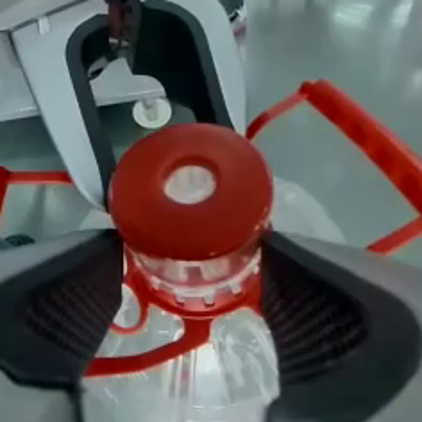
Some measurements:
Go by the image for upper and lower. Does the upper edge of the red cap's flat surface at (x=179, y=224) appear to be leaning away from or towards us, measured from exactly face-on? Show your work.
Normal (right, down, forward): [-0.05, -0.39, -0.92]
Result: Away from us
